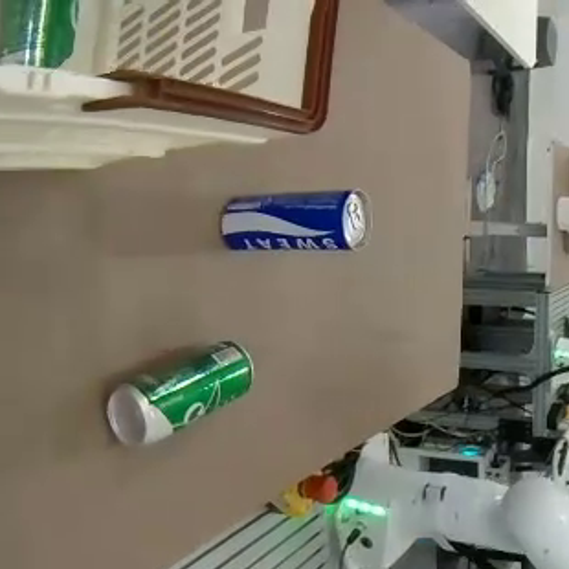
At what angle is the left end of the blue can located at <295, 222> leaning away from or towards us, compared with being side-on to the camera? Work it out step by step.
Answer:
Ends: left <221, 227>; right <369, 220>
Axis, right to left (right, down, forward): x=-0.82, y=-0.01, z=0.58
Result: away by 35 degrees
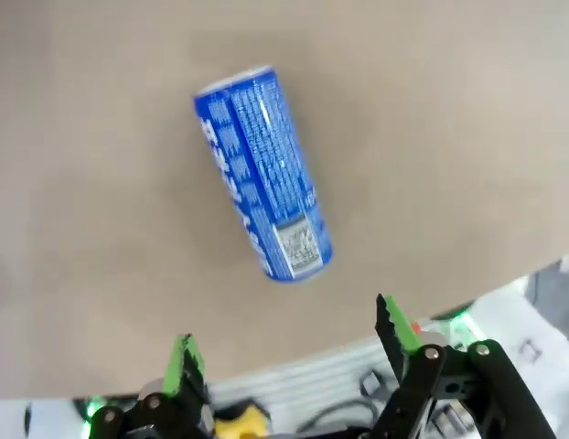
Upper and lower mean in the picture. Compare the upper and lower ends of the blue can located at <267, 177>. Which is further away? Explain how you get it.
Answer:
Ends: upper <233, 75>; lower <302, 279>
Axis, lower to upper (right, down, forward): x=-0.29, y=-0.84, z=-0.46
Result: lower
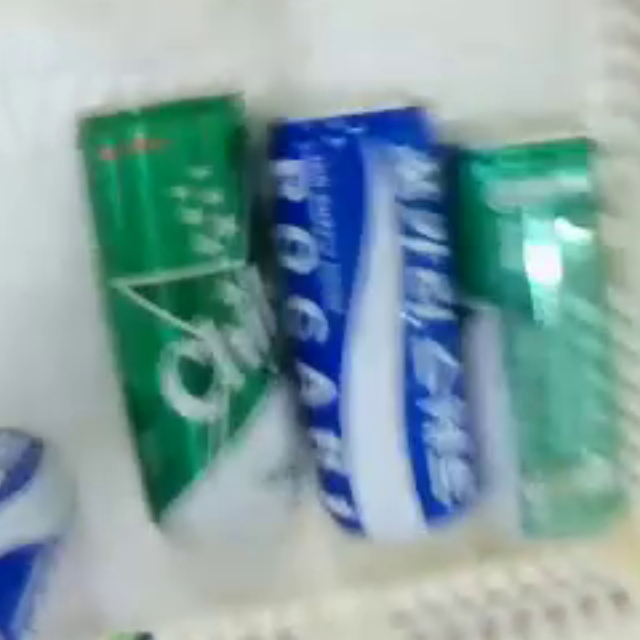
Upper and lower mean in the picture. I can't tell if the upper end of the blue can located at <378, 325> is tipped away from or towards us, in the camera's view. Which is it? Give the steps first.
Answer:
Ends: upper <345, 111>; lower <413, 537>
Axis, lower to upper (right, down, forward): x=-0.17, y=-0.97, z=-0.19
Result: towards
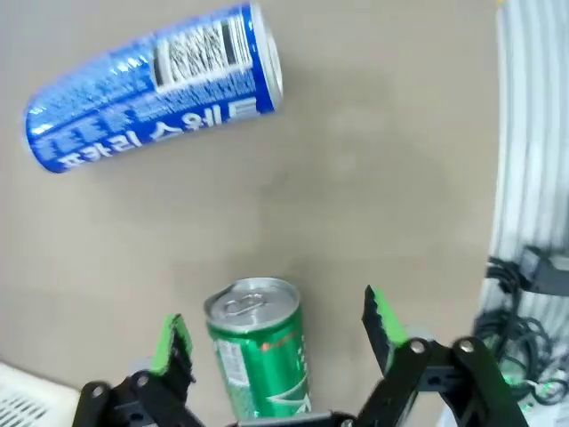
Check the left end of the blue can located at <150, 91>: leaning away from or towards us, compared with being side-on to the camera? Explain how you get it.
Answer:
Ends: left <28, 145>; right <278, 56>
Axis, right to left (right, down, forward): x=-0.98, y=0.16, z=0.13
Result: away
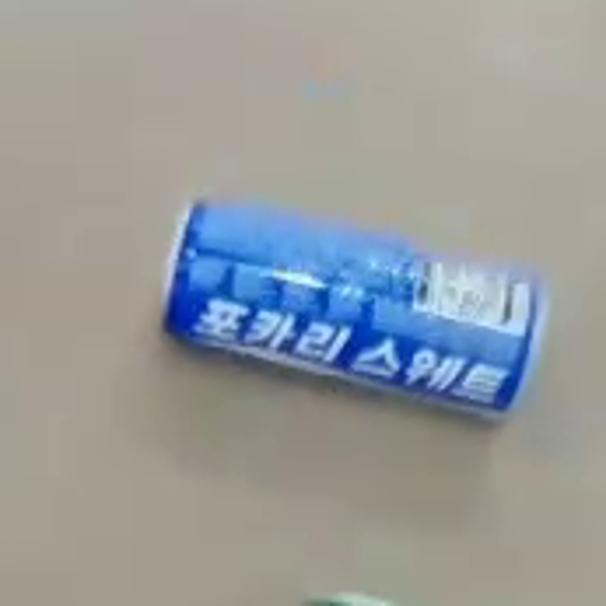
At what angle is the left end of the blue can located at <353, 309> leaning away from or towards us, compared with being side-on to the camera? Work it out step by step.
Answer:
Ends: left <170, 263>; right <534, 361>
Axis, right to left (right, down, forward): x=-0.97, y=-0.25, z=-0.03
Result: towards by 4 degrees
